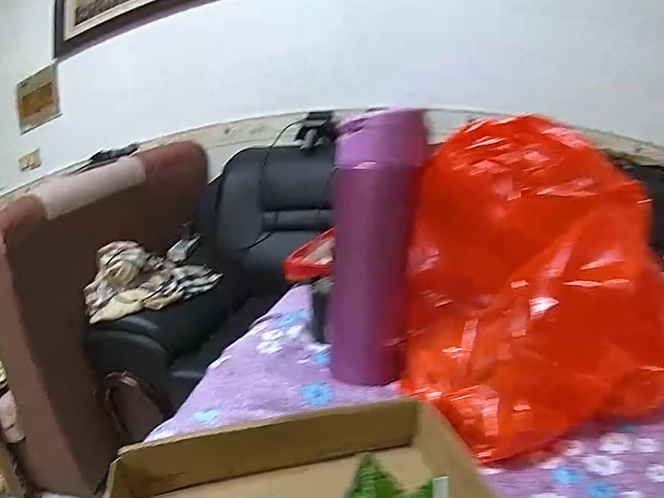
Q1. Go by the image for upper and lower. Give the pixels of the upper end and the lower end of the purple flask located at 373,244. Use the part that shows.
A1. 387,106 and 363,384

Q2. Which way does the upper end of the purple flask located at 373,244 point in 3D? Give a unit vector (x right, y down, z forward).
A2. [0.04, -0.99, -0.14]

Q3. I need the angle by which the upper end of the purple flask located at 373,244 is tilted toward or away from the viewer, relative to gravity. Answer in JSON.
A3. {"direction": "away", "degrees": 9}

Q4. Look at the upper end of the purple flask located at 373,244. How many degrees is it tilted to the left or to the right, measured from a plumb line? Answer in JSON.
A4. {"direction": "right", "degrees": 3}

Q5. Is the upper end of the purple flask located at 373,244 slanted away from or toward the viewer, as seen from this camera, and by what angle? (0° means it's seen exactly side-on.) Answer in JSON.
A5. {"direction": "toward", "degrees": 8}

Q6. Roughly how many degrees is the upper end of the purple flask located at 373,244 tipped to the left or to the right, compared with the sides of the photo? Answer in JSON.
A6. {"direction": "right", "degrees": 5}

